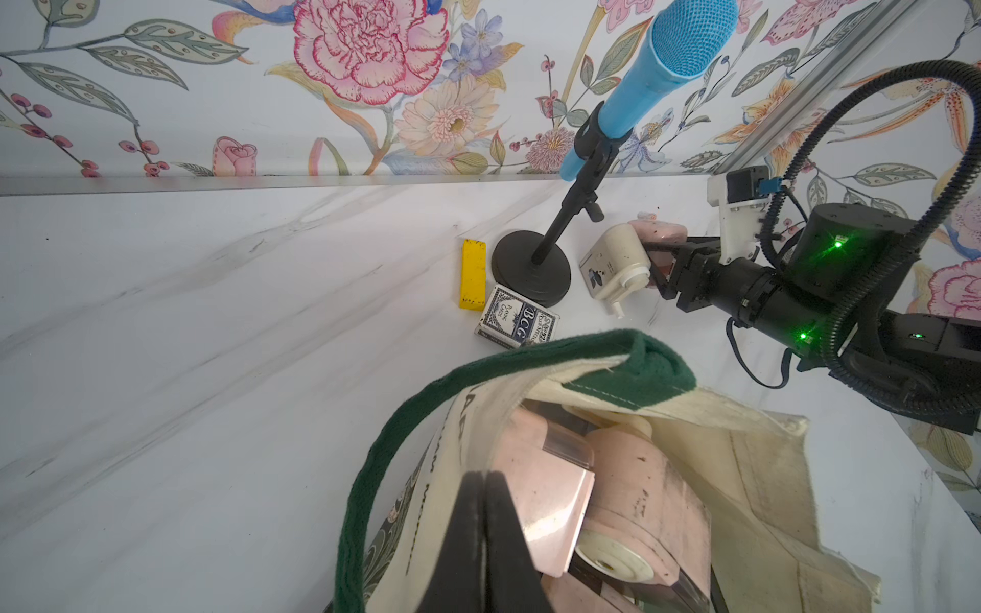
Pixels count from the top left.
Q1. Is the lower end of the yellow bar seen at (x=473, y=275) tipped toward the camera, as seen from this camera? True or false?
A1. True

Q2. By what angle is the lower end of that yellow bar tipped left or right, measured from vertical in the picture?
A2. Left by 2°

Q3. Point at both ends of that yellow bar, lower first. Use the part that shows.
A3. (x=471, y=310) and (x=474, y=240)

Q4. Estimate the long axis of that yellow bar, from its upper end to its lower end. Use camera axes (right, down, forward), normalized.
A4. (-0.01, 0.87, -0.49)

